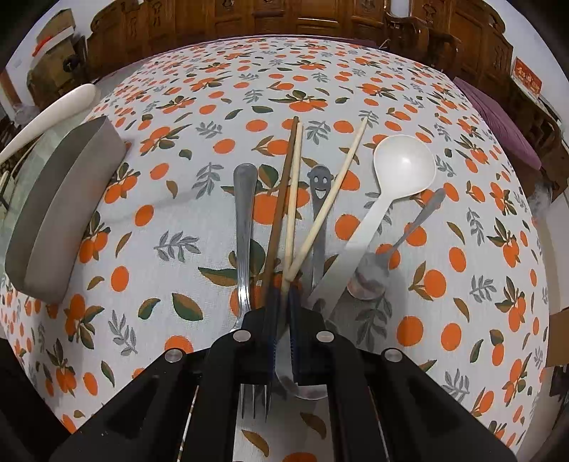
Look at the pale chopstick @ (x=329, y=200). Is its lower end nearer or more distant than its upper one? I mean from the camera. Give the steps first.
Ends: lower (x=287, y=283); upper (x=367, y=117)
Axis, upper to lower (right, down, forward): [-0.46, 0.82, -0.35]
Result: nearer
